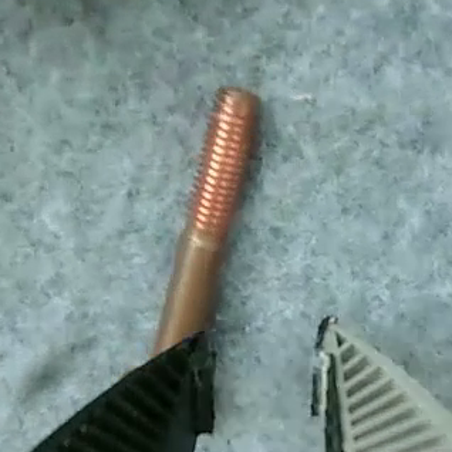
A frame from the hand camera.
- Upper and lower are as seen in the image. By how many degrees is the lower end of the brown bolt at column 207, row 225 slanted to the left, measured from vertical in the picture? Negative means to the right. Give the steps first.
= Ends: lower column 175, row 359; upper column 239, row 88
Result: 13
